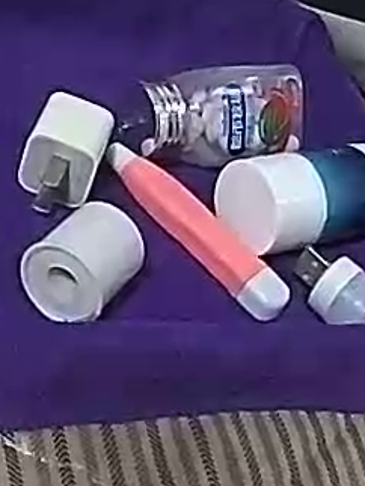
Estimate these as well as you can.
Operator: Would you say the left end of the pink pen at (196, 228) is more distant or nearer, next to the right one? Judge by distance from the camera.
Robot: More distant
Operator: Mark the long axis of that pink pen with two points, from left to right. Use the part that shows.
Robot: (110, 149) and (280, 310)
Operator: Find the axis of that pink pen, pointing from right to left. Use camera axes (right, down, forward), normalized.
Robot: [-0.70, -0.65, 0.28]
